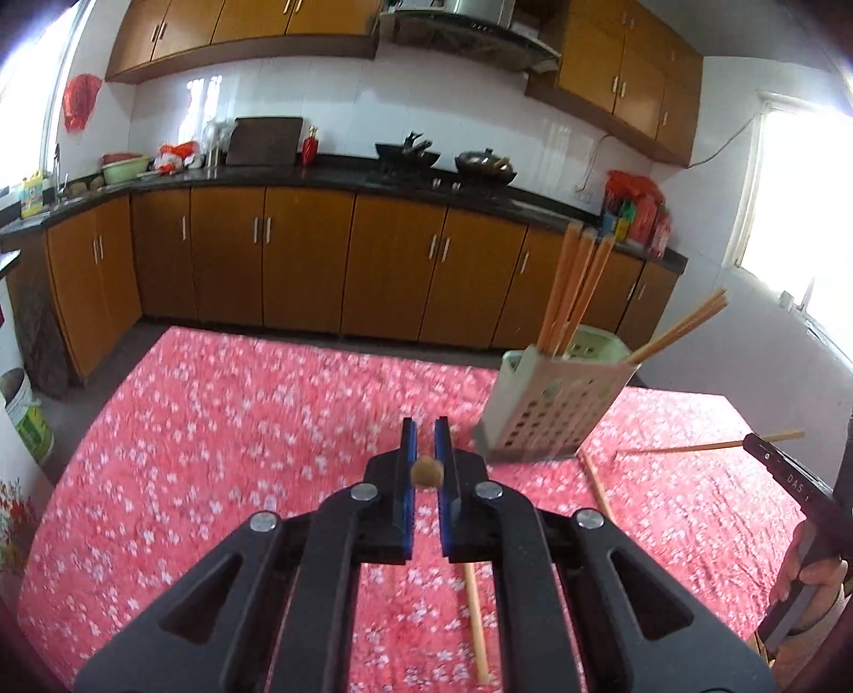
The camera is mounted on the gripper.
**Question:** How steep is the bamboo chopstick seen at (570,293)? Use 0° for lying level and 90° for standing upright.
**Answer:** 62 degrees.

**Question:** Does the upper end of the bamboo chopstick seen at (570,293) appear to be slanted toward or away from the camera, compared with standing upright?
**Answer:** Toward.

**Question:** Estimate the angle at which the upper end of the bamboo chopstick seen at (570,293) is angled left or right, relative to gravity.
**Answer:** 3 degrees left.

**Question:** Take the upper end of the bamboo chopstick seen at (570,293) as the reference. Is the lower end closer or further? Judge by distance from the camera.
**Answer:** Further.

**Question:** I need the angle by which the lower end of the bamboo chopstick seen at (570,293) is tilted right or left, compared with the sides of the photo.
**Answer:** 19 degrees left.

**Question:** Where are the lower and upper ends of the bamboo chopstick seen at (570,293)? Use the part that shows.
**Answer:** (548,354) and (590,231)

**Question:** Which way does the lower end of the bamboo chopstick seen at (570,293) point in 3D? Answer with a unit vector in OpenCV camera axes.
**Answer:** [0.08, 0.58, 0.81]

